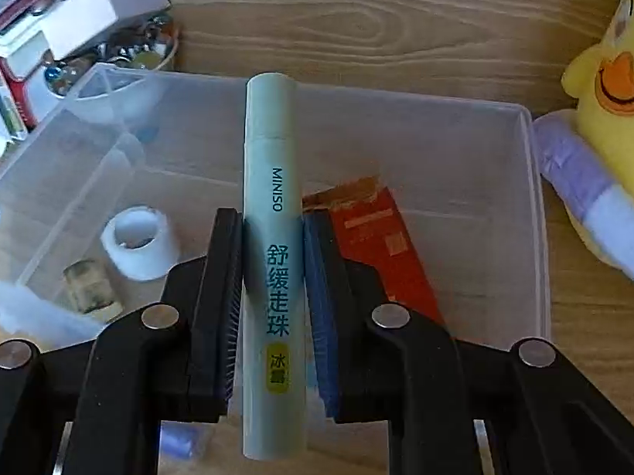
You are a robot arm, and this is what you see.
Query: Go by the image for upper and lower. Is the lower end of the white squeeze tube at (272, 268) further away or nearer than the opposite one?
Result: Nearer
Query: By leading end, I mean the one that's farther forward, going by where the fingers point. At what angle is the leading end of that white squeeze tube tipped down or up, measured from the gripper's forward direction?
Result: 41 degrees up
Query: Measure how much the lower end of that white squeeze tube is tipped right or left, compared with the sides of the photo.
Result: 1 degree left
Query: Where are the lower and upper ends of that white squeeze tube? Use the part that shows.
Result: (270, 460) and (274, 73)
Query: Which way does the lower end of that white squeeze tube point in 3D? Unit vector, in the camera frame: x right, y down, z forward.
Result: (0.03, 0.95, -0.31)
